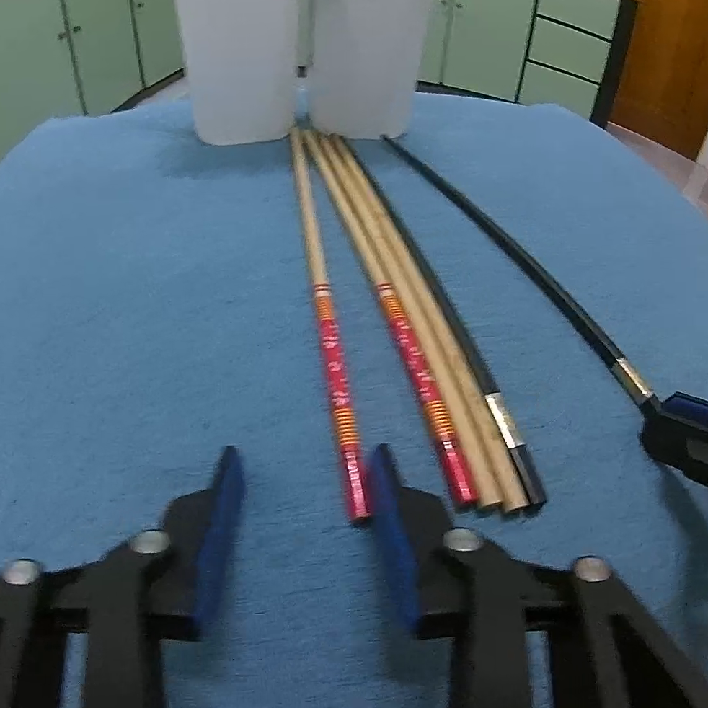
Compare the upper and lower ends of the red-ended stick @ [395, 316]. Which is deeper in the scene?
upper

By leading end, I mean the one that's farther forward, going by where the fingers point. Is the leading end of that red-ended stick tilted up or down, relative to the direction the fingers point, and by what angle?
up by 35 degrees

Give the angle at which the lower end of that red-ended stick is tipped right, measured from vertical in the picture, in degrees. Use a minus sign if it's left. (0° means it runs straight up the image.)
24

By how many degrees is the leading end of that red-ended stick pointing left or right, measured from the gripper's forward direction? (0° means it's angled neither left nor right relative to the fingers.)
left by 13 degrees

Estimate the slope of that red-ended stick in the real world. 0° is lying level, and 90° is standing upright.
0 degrees

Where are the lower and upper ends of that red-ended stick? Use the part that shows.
[470, 505] and [307, 132]

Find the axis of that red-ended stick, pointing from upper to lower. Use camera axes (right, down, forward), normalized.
[0.26, 0.78, -0.57]

